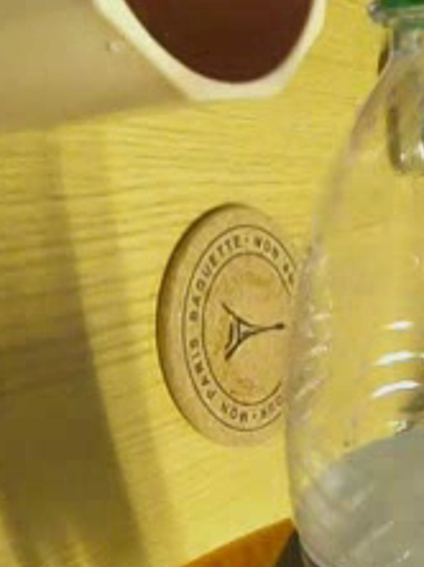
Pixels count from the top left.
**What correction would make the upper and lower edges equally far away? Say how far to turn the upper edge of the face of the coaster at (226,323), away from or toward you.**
Turn it toward me by 8 deg

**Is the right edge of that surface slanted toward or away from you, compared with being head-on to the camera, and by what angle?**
Away by 49 deg

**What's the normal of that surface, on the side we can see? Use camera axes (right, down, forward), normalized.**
x=0.75, y=-0.12, z=-0.65

